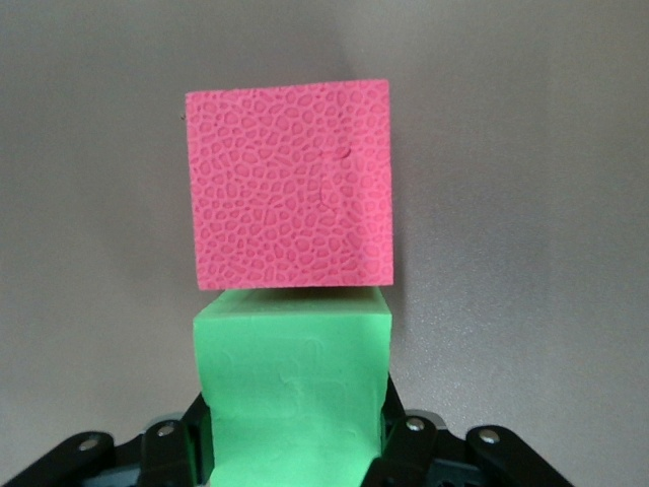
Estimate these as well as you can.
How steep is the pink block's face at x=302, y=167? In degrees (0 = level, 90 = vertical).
2°
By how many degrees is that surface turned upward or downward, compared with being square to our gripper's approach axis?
downward by 1°
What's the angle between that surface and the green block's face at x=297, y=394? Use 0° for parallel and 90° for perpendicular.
2°
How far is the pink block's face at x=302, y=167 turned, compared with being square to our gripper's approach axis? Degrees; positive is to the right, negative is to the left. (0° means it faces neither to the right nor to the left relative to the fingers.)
-3
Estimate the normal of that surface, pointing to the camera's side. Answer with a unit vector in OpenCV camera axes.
[-0.05, 0.13, -0.99]
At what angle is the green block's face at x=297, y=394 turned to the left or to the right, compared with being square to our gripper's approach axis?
to the left by 3°
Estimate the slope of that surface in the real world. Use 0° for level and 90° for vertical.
4°
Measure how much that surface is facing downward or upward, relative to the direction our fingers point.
downward by 3°
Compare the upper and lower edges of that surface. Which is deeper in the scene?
the lower edge
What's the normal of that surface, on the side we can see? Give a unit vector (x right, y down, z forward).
[-0.05, 0.17, -0.98]
